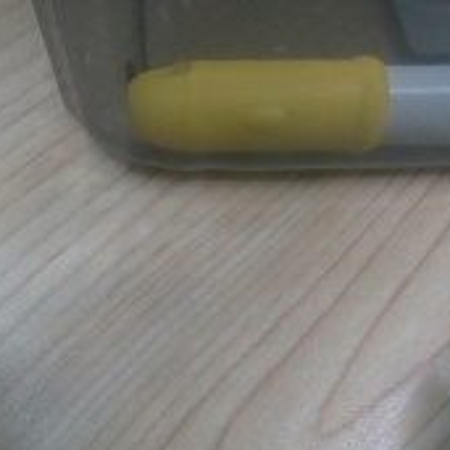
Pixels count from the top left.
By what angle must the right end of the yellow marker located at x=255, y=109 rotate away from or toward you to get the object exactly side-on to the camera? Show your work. Ends: right x=389, y=108; left x=130, y=111
Axis, left to right (right, down, forward): x=1.00, y=0.00, z=0.06
Result: Turn it 6° toward me
